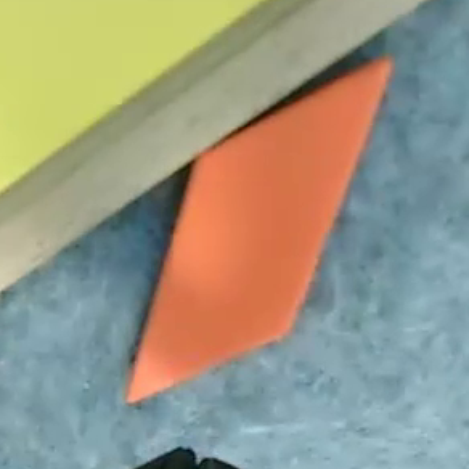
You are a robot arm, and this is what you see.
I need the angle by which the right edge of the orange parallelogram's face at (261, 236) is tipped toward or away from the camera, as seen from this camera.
0°

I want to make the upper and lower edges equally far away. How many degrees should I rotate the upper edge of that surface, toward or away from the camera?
turn it away from the camera by 15°

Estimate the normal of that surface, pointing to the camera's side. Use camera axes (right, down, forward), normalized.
[-0.03, 0.26, -0.97]

